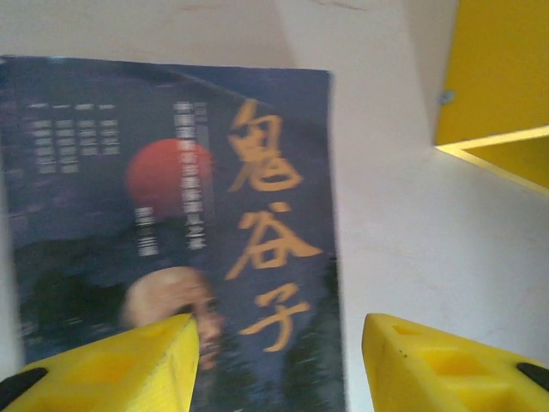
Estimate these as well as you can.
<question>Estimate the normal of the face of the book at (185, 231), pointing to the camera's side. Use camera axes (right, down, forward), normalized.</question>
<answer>x=0.38, y=0.02, z=-0.93</answer>
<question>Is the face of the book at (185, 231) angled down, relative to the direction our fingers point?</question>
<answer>nope</answer>
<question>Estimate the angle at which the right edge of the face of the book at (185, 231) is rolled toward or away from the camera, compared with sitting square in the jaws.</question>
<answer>23° away</answer>
